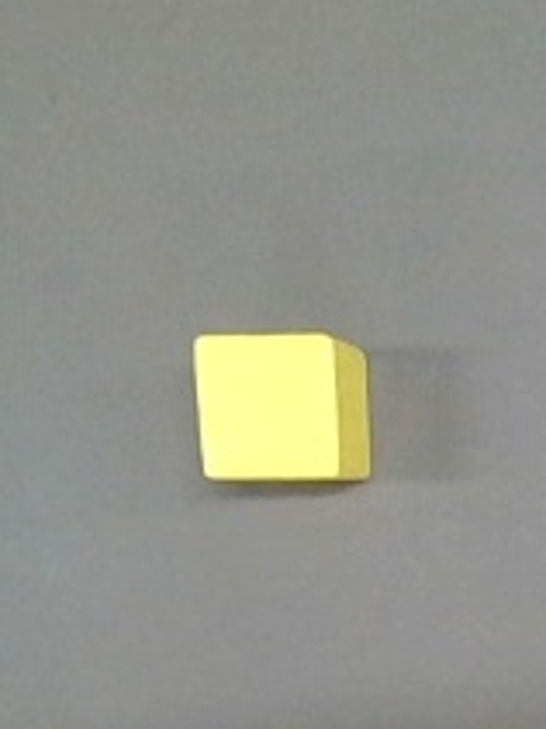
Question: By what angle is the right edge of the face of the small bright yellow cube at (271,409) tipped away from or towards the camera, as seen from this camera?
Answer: 16 degrees towards.

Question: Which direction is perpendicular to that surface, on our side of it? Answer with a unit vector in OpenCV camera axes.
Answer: [-0.27, -0.02, -0.96]

